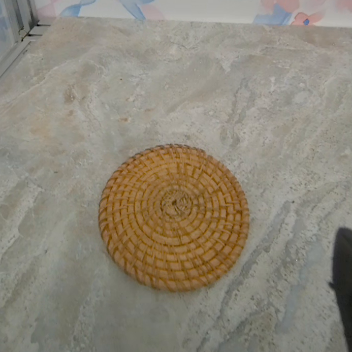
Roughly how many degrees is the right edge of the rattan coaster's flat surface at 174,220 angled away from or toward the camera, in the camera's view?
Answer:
1 deg toward the camera
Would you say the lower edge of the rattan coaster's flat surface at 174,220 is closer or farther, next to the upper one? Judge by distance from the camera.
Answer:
closer
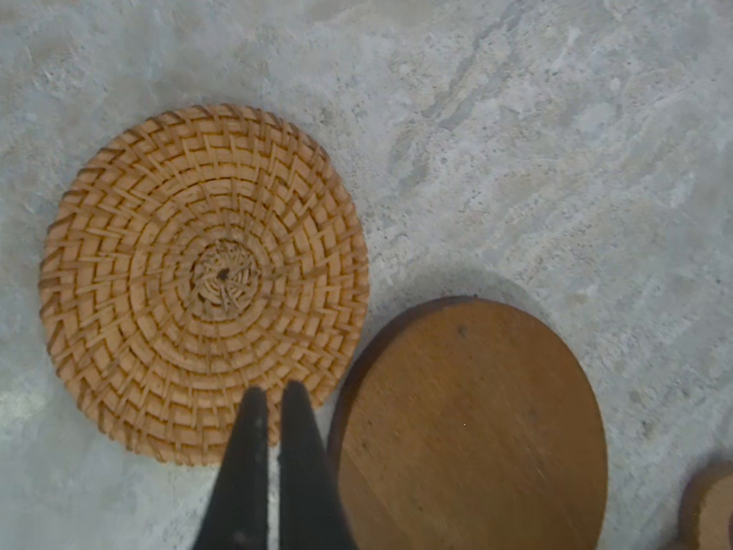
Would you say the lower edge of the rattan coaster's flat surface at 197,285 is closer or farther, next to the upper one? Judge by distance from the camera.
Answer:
farther
